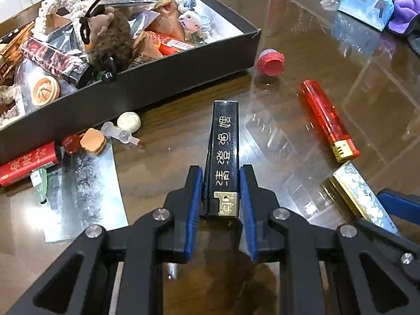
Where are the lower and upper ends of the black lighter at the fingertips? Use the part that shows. [219, 217] and [226, 100]
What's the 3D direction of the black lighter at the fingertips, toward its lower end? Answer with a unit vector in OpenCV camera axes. x=-0.09, y=0.90, z=-0.42
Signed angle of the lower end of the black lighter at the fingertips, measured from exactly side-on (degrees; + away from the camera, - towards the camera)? -27
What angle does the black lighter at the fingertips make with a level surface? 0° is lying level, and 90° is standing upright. 2°
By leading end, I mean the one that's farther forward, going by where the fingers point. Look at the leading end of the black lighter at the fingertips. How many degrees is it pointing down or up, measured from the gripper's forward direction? 38° up
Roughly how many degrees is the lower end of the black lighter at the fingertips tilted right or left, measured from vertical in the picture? 4° left
